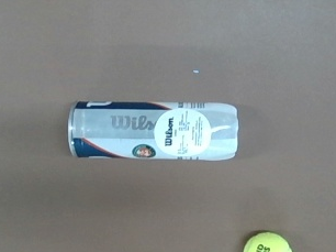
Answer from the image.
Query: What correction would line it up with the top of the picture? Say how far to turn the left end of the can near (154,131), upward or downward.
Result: turn it down by 1°
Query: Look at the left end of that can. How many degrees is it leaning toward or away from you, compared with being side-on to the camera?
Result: away by 3°
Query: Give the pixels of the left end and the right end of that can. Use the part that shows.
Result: (68,130) and (237,133)
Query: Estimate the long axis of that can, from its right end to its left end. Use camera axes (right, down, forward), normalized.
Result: (-1.00, -0.02, 0.02)
